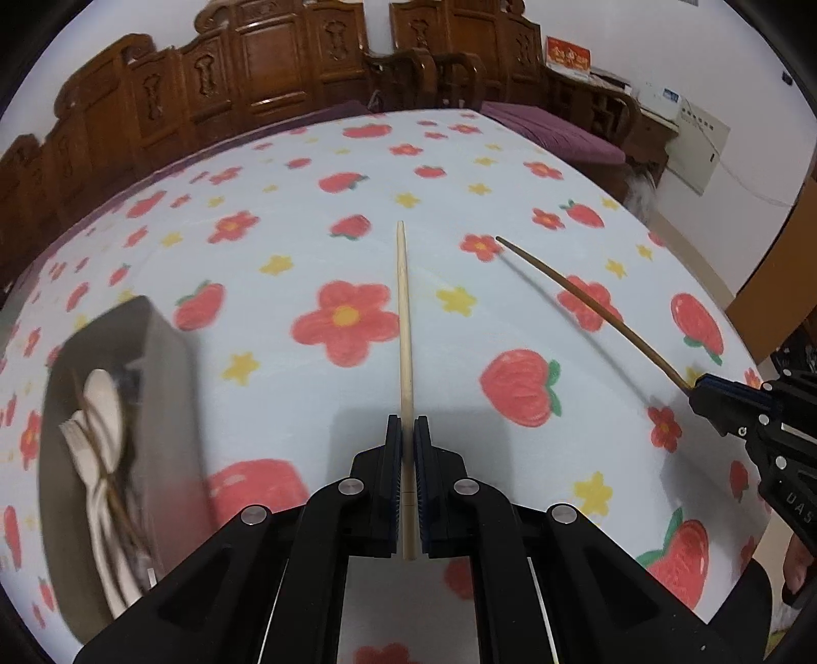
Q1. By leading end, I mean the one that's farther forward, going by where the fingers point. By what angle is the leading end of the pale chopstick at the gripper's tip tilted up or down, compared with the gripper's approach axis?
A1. up by 42 degrees

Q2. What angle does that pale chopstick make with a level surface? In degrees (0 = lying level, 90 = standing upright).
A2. 0 degrees

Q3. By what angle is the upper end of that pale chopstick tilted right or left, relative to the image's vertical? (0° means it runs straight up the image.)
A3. left by 2 degrees

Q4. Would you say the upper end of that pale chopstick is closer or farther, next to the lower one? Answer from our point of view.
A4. farther

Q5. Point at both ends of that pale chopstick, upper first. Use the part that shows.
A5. [401, 220] and [411, 560]

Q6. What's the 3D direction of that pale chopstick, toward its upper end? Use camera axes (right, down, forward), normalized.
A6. x=-0.03, y=-0.81, z=0.58

